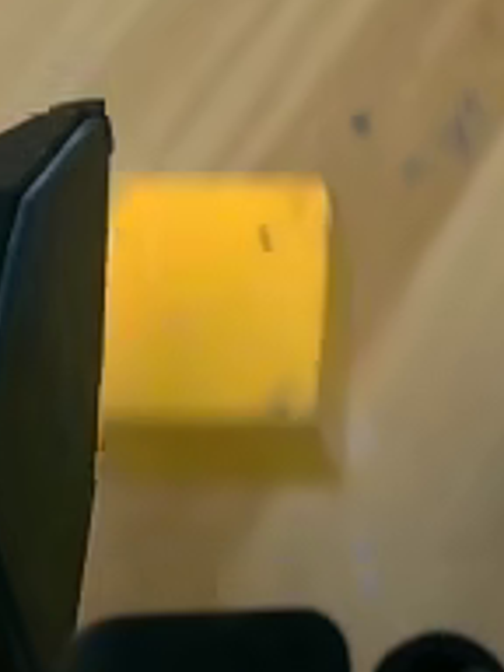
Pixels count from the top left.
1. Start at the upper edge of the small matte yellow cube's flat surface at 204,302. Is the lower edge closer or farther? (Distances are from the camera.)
Closer.
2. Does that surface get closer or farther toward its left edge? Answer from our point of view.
Farther.
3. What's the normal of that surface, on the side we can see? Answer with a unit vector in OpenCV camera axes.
x=-0.15, y=-0.35, z=-0.92
